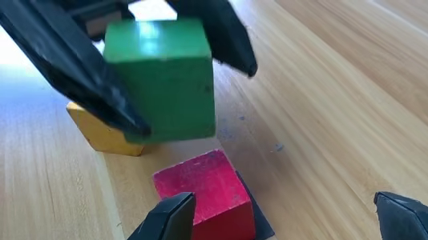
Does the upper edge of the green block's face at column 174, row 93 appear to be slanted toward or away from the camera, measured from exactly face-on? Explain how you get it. Normal (right, down, forward): (0.15, 0.55, -0.82)
Result: toward the camera
